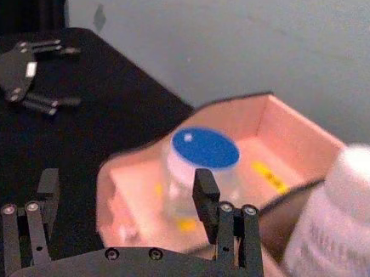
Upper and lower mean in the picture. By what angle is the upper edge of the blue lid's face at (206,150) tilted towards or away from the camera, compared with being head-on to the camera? Away by 50°
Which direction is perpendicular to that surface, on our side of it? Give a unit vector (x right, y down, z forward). (0.07, -0.79, -0.61)
